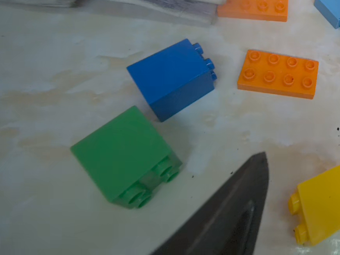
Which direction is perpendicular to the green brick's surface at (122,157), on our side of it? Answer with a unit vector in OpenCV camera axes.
[-0.23, -0.32, -0.92]
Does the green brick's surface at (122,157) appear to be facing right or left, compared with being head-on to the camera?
Left
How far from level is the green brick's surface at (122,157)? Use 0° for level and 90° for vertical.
0°
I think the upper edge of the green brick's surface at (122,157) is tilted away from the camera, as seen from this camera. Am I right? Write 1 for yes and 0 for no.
1
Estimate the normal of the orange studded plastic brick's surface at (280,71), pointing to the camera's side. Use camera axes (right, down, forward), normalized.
[-0.25, -0.31, -0.92]
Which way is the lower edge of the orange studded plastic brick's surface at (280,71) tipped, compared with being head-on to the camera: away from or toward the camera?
Toward
